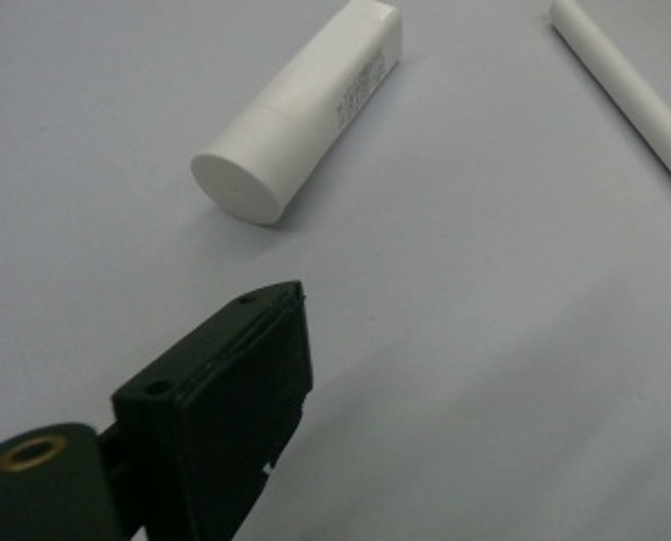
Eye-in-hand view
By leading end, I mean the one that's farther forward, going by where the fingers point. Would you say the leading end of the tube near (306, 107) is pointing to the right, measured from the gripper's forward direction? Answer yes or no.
Yes
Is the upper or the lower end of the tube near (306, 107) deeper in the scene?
Upper
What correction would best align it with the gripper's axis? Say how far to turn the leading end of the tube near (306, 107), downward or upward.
Turn it 37 degrees down
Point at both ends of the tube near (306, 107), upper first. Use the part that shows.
(394, 6) and (220, 208)
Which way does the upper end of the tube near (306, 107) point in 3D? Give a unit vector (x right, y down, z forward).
x=0.45, y=-0.77, z=0.45
